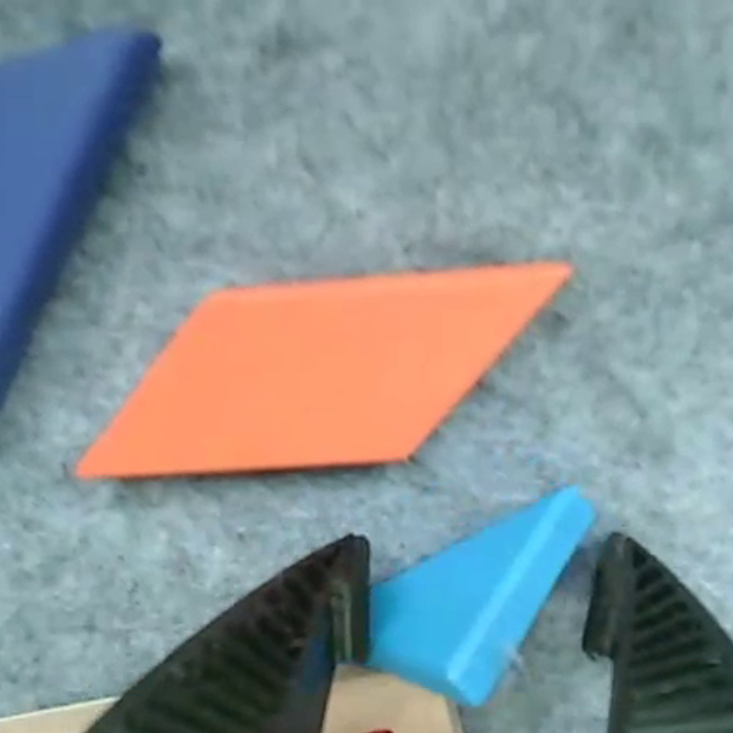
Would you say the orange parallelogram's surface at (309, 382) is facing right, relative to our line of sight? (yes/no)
No
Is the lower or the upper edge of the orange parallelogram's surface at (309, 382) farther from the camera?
Lower
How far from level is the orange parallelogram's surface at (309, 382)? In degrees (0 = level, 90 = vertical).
1°
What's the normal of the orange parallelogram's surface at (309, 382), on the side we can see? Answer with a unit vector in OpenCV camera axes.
[-0.14, 0.18, -0.97]
